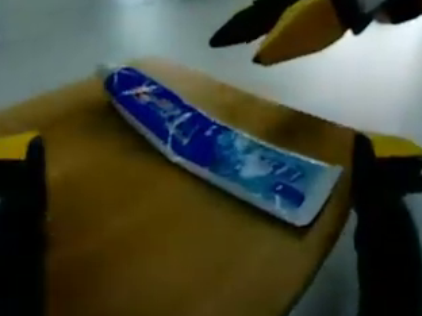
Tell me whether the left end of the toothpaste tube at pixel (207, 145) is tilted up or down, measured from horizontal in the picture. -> up
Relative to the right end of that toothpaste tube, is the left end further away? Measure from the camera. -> yes
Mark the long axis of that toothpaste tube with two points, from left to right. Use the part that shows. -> (98, 71) and (324, 204)
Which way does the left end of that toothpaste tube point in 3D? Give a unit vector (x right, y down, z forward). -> [-0.78, -0.50, 0.38]
